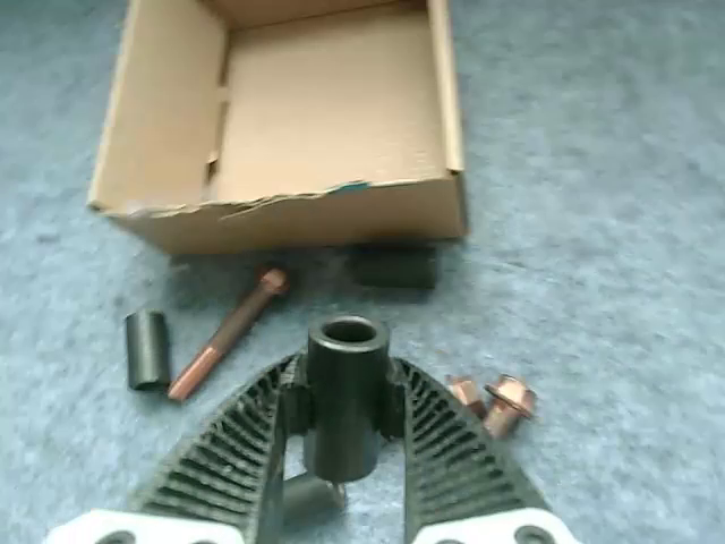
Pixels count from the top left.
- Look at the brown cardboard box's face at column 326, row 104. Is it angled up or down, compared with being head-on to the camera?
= Up
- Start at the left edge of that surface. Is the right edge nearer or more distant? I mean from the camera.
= Nearer
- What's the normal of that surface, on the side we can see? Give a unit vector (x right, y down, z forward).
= [-0.23, -0.36, -0.90]
